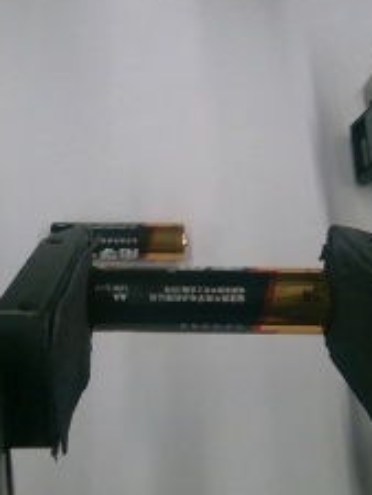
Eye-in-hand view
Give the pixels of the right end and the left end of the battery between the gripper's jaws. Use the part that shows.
x=329, y=303 and x=89, y=296

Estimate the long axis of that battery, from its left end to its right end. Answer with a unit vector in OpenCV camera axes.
(1.00, 0.03, 0.01)

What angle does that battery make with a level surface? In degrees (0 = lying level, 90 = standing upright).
4°

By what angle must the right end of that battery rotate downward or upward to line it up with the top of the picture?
turn it 2° up

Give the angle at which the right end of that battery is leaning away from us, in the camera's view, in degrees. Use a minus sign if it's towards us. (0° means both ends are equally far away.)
4

